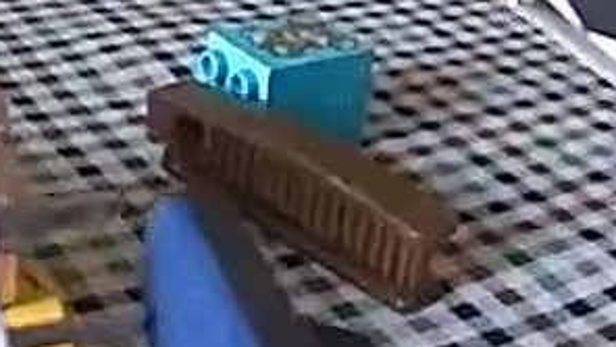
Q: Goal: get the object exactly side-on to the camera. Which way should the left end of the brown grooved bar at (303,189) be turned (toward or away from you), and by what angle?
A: Turn it toward me by 38 degrees.
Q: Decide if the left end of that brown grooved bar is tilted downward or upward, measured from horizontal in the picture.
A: Up.
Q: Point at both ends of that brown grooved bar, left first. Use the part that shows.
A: (145,100) and (460,278)
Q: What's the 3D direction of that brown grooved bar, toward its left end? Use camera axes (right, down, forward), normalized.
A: x=-0.70, y=-0.39, z=0.60
